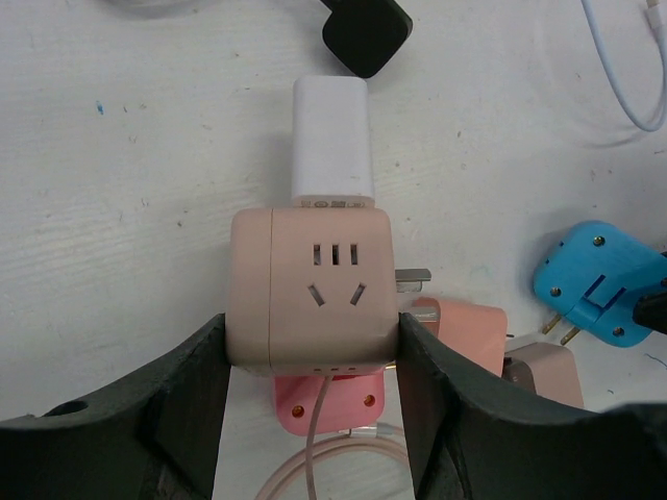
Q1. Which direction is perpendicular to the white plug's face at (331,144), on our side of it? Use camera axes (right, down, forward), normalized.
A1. [0.08, -0.39, -0.92]

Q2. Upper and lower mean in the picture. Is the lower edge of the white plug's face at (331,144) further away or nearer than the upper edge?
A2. nearer

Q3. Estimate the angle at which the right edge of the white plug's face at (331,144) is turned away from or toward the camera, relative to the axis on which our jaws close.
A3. 4° away

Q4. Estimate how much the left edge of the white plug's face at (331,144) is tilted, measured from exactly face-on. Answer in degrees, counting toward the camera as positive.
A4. 6

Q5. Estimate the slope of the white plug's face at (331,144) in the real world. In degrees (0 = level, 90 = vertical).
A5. 23°

